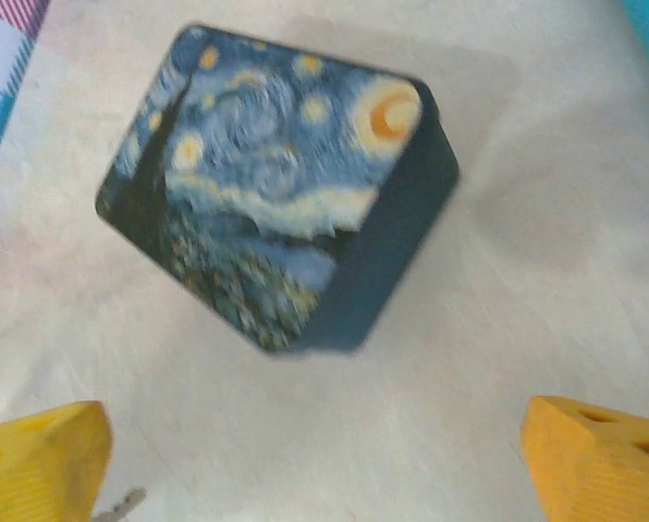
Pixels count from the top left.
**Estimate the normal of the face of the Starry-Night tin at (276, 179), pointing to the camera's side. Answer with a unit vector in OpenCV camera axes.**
[-0.45, -0.21, -0.87]

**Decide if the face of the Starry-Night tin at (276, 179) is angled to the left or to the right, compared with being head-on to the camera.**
Left.

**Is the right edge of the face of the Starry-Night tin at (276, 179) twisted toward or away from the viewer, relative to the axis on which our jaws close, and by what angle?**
28 deg toward.

